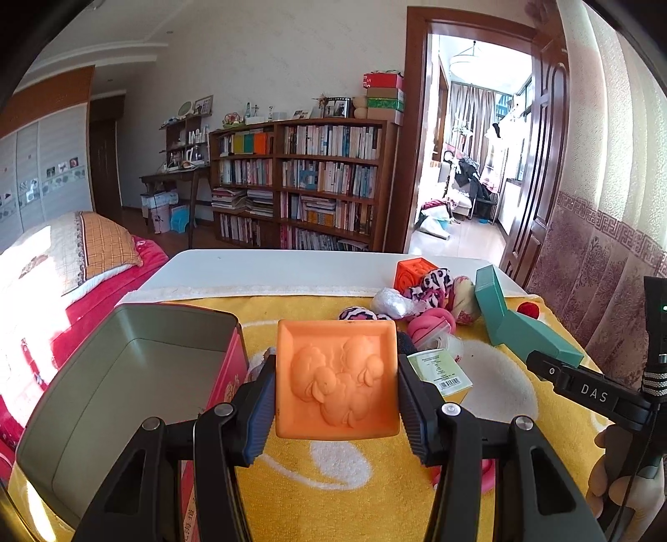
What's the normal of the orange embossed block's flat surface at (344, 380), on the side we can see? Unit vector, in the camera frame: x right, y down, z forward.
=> [0.00, -0.34, -0.94]
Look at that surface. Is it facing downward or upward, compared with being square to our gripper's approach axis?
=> Up
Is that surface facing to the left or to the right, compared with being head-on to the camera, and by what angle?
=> 2° right
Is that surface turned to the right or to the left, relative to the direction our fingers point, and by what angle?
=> 0°
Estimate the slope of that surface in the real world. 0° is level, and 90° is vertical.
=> 45°
